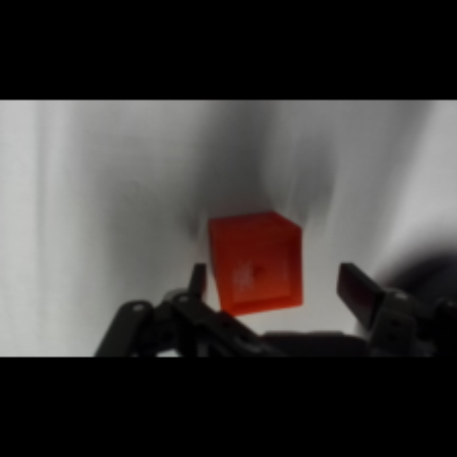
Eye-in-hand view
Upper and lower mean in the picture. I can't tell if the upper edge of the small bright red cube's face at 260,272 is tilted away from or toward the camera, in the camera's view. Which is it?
Toward.

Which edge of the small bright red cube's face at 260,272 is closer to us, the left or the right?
Left.

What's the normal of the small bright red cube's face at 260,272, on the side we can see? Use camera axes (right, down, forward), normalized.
[0.13, 0.24, -0.96]

